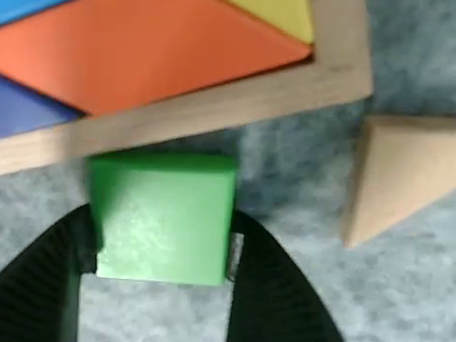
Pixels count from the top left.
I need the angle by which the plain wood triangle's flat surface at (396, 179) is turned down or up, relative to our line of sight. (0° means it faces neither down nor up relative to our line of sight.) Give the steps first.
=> Normal (right, down, forward): [0.00, 0.51, -0.86]
Result: 33 degrees down
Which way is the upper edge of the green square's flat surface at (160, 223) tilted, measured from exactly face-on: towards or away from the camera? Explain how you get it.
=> Normal (right, down, forward): [0.00, 0.45, -0.89]
Result: towards the camera
